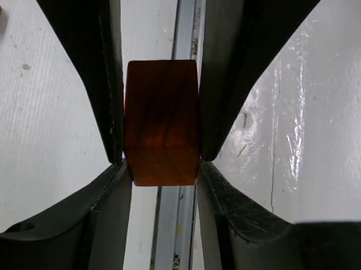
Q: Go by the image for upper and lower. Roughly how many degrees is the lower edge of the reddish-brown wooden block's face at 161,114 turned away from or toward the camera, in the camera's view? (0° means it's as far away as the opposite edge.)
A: 29° toward the camera
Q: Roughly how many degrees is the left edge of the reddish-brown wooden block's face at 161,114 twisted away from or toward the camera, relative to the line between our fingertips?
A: 5° toward the camera
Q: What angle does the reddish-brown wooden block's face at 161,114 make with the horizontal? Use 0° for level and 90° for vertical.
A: 19°
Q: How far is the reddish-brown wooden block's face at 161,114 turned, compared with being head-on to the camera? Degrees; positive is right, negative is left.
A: 3
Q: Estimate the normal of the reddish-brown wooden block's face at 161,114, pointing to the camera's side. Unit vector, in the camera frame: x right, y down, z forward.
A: (0.09, -0.43, -0.90)
